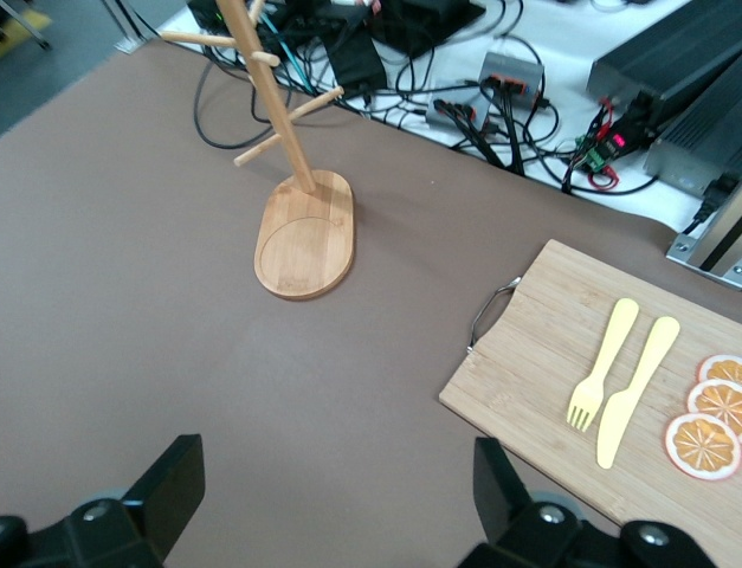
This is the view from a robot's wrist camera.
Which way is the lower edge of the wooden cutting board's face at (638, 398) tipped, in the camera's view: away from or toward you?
Toward
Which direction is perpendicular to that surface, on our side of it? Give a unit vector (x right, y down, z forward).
(-0.18, -0.50, -0.84)
